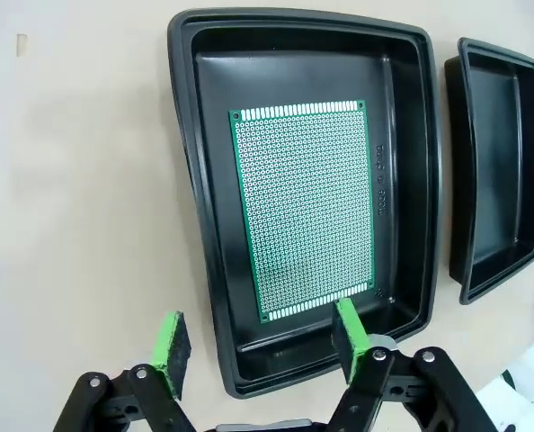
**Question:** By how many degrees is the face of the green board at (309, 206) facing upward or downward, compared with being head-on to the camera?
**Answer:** Downward by 12°.

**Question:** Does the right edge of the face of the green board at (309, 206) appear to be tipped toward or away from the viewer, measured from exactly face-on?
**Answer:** Away from the viewer.

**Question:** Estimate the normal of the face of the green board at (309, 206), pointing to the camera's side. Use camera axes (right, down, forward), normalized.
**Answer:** [0.33, 0.21, -0.92]

